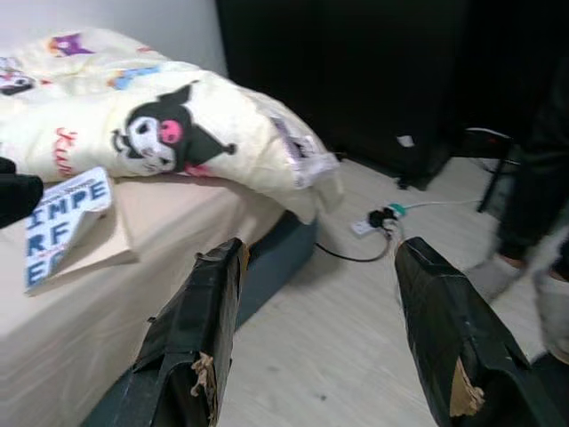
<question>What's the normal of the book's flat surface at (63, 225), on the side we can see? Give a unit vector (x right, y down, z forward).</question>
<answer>x=-0.18, y=-0.61, z=-0.77</answer>
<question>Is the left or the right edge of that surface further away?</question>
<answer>left</answer>
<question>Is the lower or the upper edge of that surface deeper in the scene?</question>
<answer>upper</answer>
